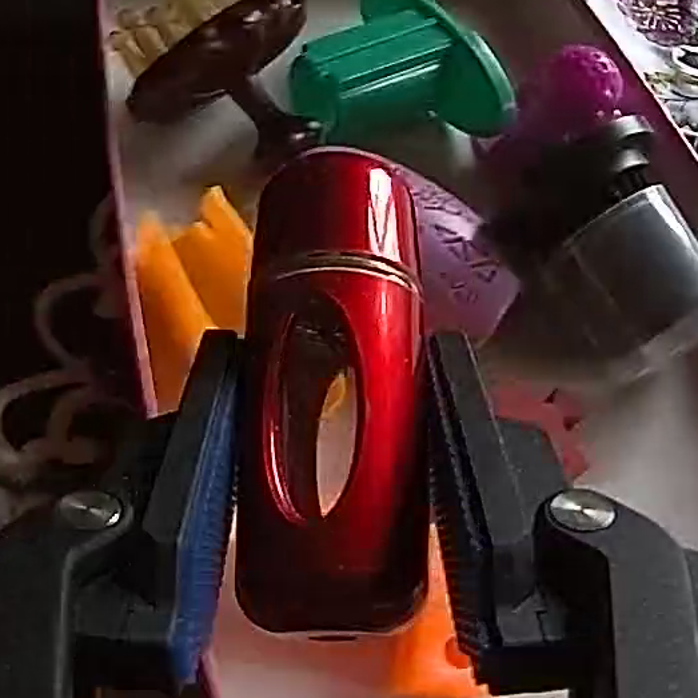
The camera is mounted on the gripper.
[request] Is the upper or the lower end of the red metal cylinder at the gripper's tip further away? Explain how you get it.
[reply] Ends: upper x=335, y=148; lower x=332, y=633
Axis, lower to upper (right, down, forward): [-0.01, -0.91, 0.42]
Result: The upper end
